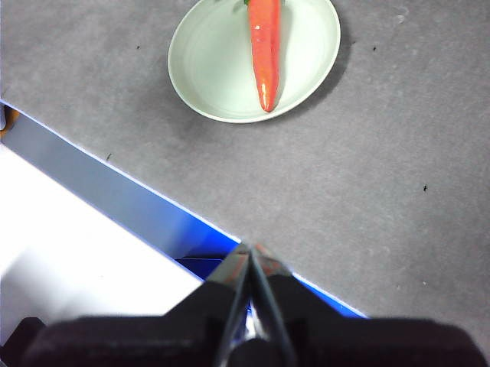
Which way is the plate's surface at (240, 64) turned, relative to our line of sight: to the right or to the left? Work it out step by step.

Normal (right, down, forward): [-0.28, -0.31, -0.91]
Result: To the left

